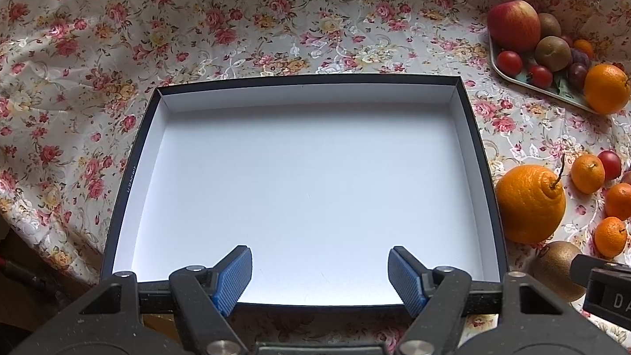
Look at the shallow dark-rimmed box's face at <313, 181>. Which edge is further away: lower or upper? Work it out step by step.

Normal (right, down, forward): x=-0.07, y=-0.47, z=-0.88
Result: The upper edge

